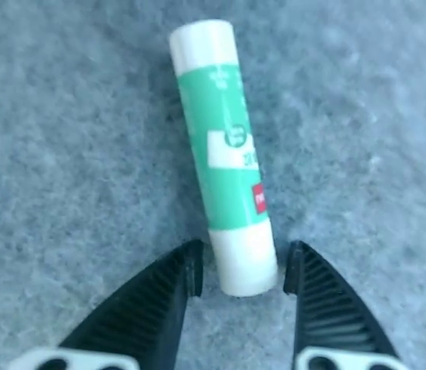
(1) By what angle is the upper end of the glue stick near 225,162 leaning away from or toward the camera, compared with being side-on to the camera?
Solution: 2° toward the camera
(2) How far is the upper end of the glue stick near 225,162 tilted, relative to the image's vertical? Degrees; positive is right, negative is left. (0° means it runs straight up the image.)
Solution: -12
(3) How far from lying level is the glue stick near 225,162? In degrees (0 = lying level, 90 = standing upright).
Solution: 1°
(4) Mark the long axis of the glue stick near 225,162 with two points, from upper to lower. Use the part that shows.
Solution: 196,21 and 253,295
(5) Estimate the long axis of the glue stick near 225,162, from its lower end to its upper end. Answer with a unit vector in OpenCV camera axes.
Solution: x=-0.21, y=-0.97, z=-0.09
